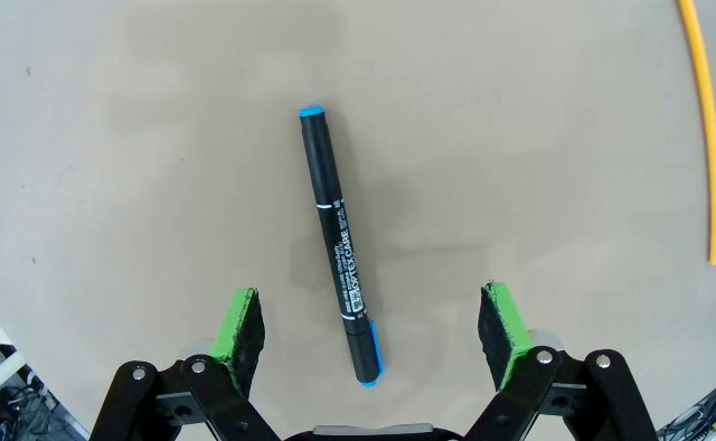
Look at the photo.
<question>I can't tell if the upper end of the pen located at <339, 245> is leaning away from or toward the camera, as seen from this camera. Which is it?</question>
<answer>Toward the camera</answer>
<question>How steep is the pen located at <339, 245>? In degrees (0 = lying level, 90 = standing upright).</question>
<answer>0 degrees</answer>
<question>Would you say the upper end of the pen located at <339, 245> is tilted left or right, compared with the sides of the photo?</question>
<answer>Left</answer>
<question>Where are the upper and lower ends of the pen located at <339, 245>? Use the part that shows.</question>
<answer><309, 107> and <371, 383></answer>
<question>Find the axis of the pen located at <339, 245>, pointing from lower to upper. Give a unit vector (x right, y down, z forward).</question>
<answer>[-0.17, -0.89, -0.42]</answer>
